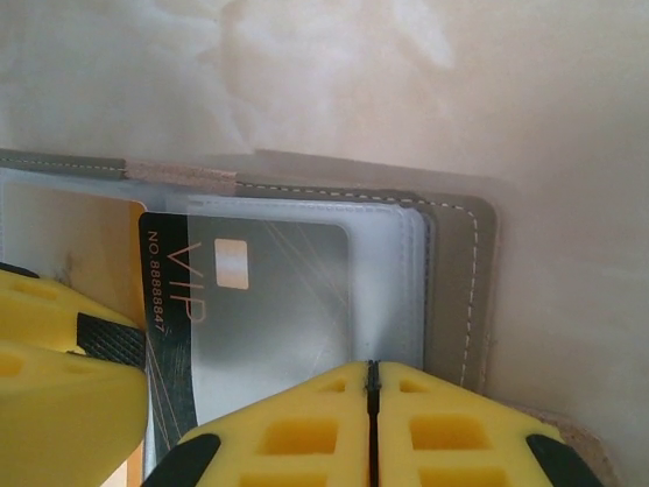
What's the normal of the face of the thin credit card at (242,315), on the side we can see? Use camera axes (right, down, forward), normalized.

(-0.42, 0.19, -0.89)

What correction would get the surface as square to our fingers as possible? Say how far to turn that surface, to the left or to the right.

Turn it 20° right

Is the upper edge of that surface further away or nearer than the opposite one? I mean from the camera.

Nearer

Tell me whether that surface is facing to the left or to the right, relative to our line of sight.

Left

